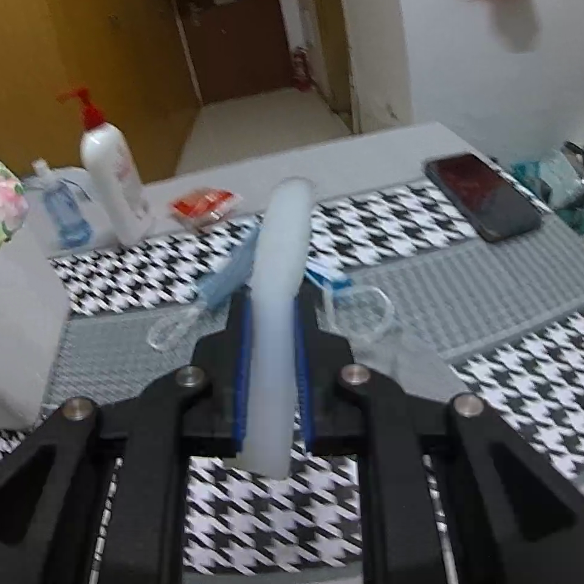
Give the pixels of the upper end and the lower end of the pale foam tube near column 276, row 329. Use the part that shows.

column 284, row 177 and column 265, row 477

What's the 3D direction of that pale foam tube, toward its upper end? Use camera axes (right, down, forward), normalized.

x=0.04, y=-0.95, z=0.31

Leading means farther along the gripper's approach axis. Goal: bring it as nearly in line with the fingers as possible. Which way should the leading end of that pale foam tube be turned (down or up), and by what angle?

turn it down by 44°

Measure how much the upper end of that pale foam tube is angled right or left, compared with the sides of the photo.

right by 4°

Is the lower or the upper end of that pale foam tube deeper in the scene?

the upper end

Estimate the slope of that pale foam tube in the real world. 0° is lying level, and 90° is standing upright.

26°

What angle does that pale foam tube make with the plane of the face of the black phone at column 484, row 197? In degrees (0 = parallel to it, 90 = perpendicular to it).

25°

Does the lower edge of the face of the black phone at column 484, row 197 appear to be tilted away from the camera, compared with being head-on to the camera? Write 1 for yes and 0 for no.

0

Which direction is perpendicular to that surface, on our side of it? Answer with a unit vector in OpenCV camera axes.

x=-0.18, y=-0.68, z=-0.71

